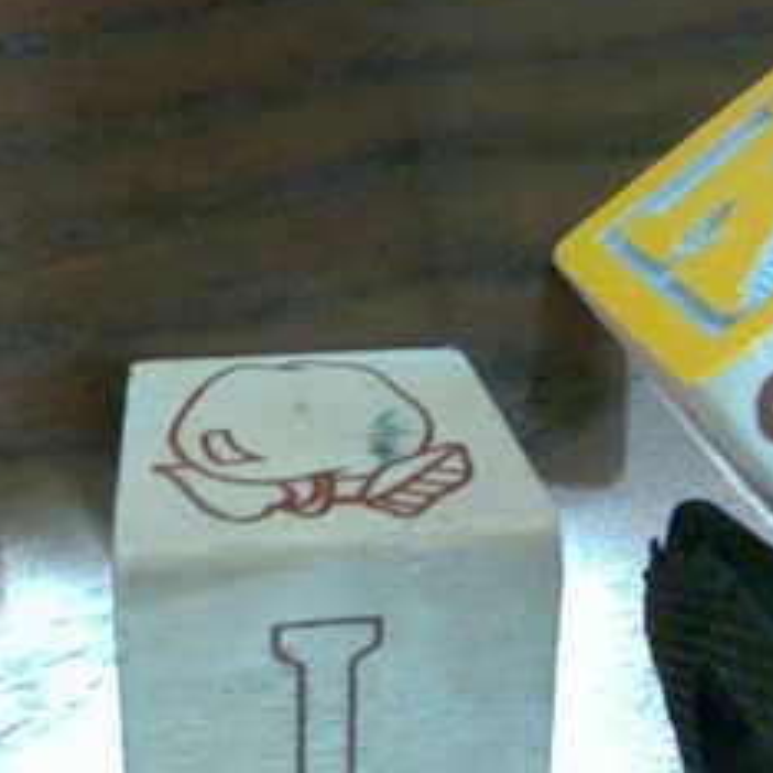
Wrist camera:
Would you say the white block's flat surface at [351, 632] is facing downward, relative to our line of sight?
yes
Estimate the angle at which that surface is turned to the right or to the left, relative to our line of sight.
11 degrees right
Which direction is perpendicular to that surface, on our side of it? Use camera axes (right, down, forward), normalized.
x=0.18, y=0.40, z=-0.90
